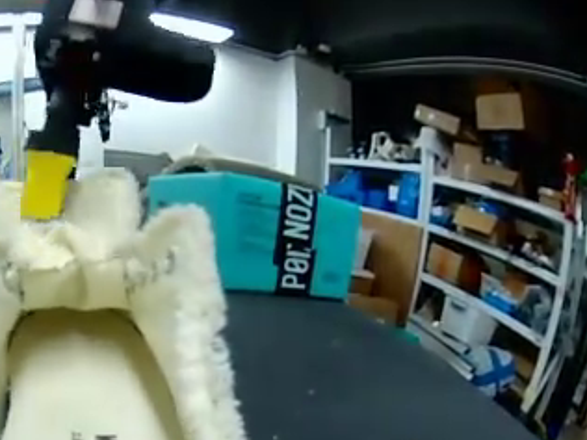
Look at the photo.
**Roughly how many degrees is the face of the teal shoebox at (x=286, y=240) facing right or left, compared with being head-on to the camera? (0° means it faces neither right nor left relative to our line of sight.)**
Right by 34 degrees.

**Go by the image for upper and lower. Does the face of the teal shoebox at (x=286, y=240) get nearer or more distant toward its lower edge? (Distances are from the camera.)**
More distant.

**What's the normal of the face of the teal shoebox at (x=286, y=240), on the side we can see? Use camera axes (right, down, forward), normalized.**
[0.57, 0.11, -0.81]

